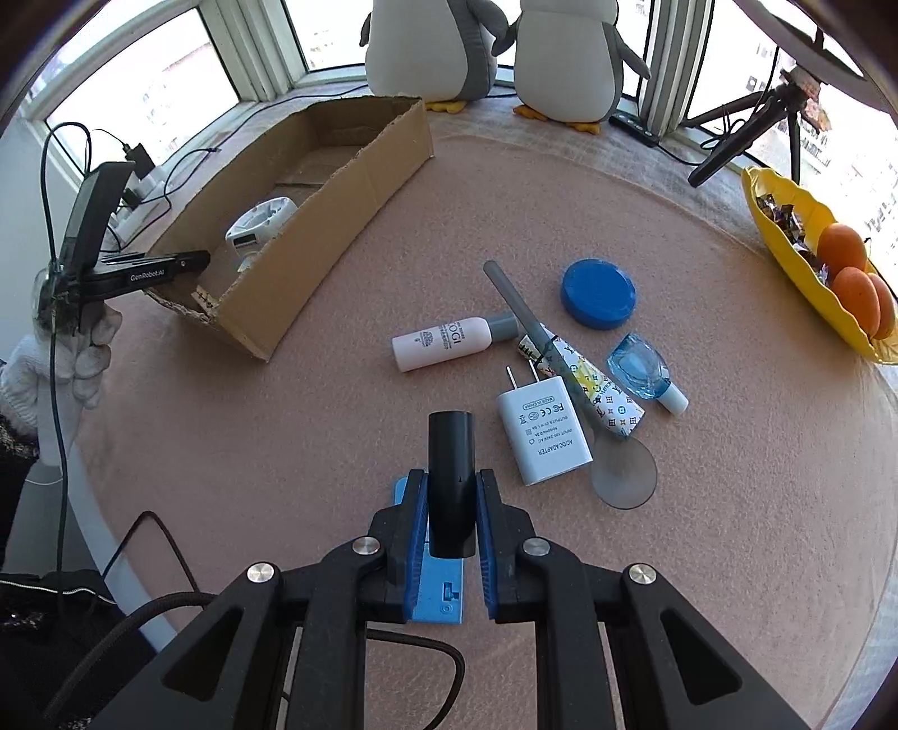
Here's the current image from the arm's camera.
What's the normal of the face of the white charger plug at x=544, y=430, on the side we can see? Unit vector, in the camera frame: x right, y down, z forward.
x=-0.09, y=-0.40, z=-0.91
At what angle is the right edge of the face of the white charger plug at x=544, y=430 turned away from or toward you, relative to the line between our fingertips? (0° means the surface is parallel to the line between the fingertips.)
5 degrees toward me
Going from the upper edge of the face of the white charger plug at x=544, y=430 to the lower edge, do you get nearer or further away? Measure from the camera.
nearer
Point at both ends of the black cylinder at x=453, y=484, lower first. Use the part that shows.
x=451, y=558 and x=455, y=411
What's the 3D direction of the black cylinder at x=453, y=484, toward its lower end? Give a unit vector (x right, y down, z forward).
x=-0.03, y=0.96, z=-0.26
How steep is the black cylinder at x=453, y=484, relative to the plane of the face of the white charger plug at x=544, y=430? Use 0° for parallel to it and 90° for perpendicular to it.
8 degrees
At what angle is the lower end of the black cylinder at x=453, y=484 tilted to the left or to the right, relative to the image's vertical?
2 degrees to the left
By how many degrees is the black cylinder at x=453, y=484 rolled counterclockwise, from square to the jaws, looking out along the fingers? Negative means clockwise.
-2
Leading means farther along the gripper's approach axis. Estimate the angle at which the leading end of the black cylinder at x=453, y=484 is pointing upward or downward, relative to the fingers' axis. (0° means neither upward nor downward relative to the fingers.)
64 degrees upward
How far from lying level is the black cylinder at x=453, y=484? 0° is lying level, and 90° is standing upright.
9 degrees
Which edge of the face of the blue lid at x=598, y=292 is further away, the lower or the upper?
the upper edge
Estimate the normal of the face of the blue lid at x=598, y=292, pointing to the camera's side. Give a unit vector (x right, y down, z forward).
x=-0.12, y=-0.39, z=-0.91
